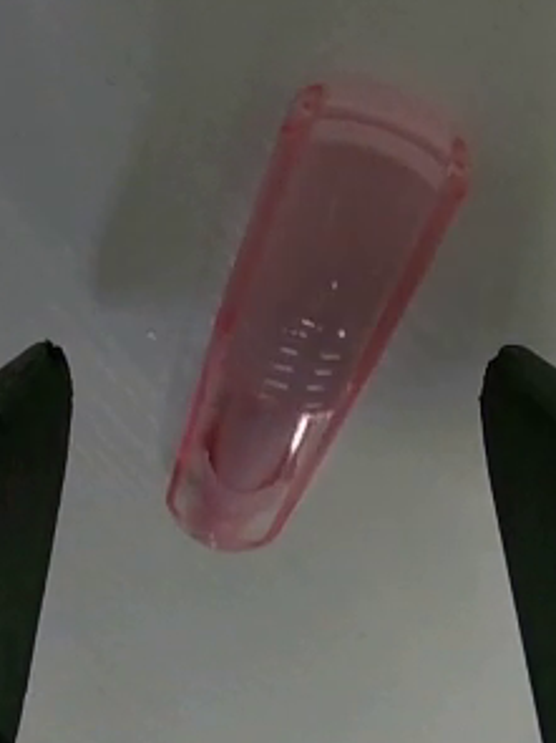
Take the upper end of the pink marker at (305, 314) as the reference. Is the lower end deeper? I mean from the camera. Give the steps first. Ends: lower (216, 548); upper (390, 88)
Axis, upper to lower (right, down, forward): [-0.28, 0.75, 0.59]
Result: Yes.
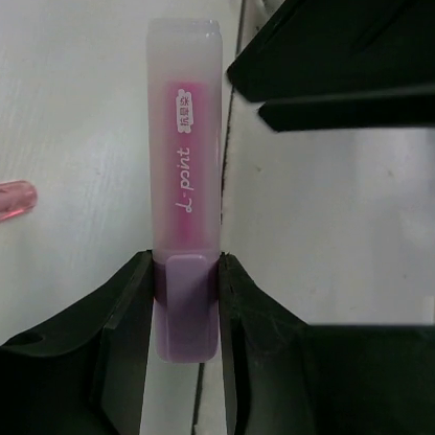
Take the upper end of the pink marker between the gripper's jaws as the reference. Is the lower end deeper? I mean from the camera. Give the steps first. Ends: lower (190, 361); upper (183, 19)
Axis, upper to lower (right, down, forward): [0.00, 0.98, 0.21]
Result: Yes.
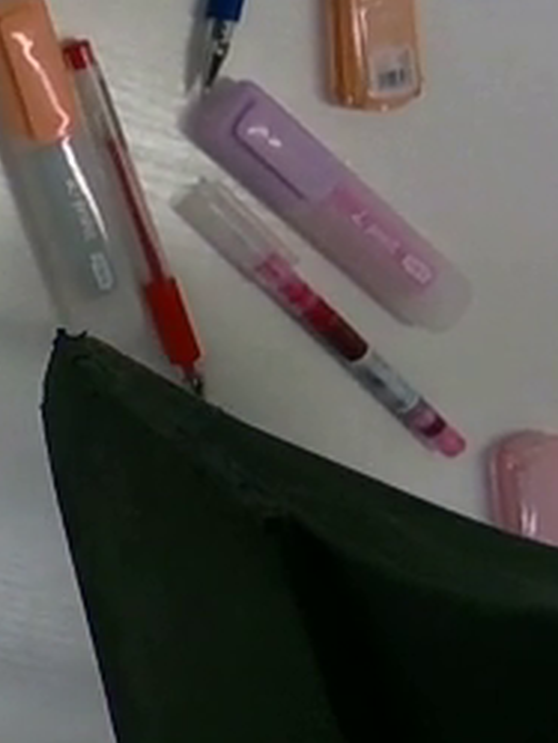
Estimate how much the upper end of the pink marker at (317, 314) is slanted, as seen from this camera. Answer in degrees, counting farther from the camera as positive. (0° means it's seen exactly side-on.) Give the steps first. Ends: upper (192, 187); lower (455, 455)
Axis, lower to upper (right, down, forward): [-0.57, -0.61, -0.55]
Result: -33
